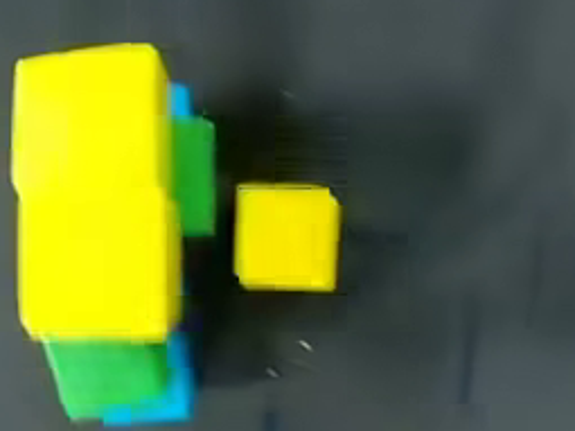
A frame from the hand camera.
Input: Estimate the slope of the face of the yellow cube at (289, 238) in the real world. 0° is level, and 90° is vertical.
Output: 2°.
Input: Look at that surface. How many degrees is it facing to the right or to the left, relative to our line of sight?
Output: 7° right.
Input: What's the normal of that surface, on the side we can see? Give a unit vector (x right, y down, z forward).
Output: (0.12, -0.03, -0.99)
